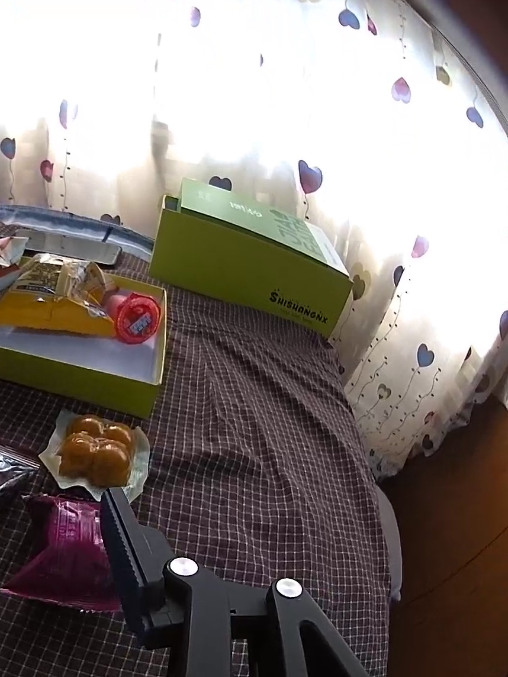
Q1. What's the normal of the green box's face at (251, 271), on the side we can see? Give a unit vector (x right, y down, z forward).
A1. x=0.16, y=0.47, z=-0.87

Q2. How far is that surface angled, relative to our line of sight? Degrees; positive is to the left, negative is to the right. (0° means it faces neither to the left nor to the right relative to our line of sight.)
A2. -11

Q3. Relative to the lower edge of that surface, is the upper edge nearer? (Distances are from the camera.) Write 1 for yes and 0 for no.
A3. 1

